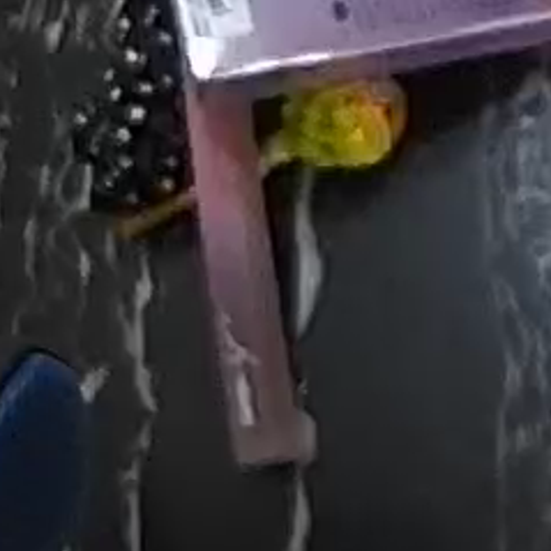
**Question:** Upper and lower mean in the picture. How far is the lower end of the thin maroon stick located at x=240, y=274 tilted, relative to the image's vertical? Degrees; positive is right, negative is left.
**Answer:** 9

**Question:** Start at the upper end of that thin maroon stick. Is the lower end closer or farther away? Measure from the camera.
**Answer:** closer

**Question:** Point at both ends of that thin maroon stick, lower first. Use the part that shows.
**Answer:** x=275, y=469 and x=212, y=79

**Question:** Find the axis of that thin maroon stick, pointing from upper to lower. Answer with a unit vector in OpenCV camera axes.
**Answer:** (0.15, 0.96, -0.22)

